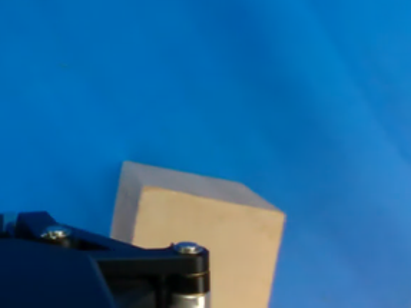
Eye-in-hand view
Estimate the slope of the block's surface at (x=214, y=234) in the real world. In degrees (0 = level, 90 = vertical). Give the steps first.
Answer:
Normal (right, down, forward): [0.22, 0.16, -0.96]
Up: [0.23, 0.16, -0.96]
Result: 1°.
